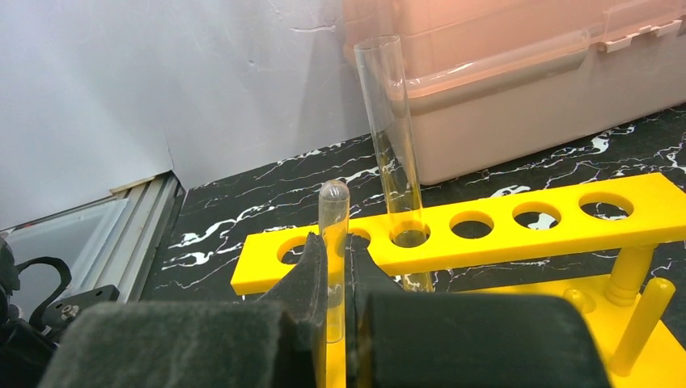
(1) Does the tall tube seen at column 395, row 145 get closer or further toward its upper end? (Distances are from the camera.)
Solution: closer
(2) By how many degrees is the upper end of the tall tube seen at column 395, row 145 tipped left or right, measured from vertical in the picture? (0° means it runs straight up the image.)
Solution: 9 degrees left
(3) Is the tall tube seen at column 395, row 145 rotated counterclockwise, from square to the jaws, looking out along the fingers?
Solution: yes
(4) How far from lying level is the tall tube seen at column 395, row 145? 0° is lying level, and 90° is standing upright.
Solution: 88 degrees
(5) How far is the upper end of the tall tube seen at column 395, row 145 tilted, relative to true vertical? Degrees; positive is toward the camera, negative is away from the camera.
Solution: -2
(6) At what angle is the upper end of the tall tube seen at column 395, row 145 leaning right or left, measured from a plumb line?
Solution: 0 degrees
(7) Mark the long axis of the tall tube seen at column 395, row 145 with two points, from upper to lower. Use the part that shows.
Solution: column 376, row 37 and column 411, row 247
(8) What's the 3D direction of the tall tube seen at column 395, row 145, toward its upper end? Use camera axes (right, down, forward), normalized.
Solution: (-0.23, -0.82, -0.53)
